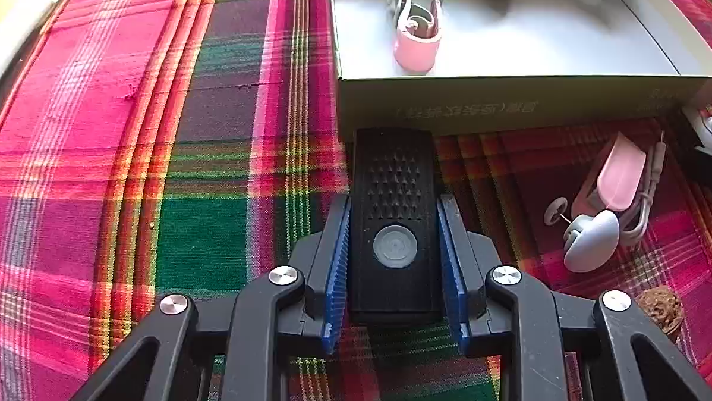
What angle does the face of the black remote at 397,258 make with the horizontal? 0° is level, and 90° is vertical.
7 deg.

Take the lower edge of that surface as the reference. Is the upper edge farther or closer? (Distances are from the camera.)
Farther.

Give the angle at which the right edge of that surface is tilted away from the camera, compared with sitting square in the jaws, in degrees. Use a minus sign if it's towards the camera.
-1

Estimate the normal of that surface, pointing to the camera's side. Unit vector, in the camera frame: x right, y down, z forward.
(-0.09, -0.37, -0.93)

